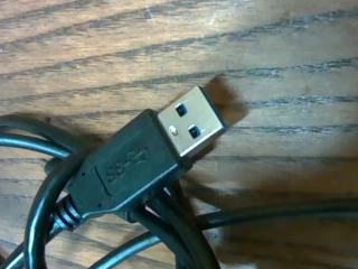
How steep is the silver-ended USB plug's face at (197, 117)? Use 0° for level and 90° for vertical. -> 24°
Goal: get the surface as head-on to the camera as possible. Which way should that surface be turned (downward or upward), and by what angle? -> Turn it 7° down
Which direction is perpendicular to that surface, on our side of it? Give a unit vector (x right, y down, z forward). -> (-0.20, -0.08, -0.98)
